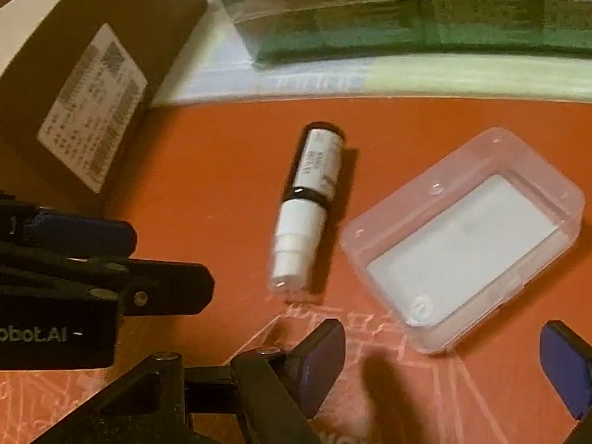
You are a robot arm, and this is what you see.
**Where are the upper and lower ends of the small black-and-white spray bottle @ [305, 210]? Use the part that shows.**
[328, 124] and [284, 298]

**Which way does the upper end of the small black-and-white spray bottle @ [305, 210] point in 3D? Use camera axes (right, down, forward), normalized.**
[0.23, -0.89, 0.40]

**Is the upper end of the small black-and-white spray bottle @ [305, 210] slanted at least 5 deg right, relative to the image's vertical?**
Yes

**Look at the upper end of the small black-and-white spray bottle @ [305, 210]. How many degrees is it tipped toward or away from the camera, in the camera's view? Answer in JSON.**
{"direction": "away", "degrees": 26}

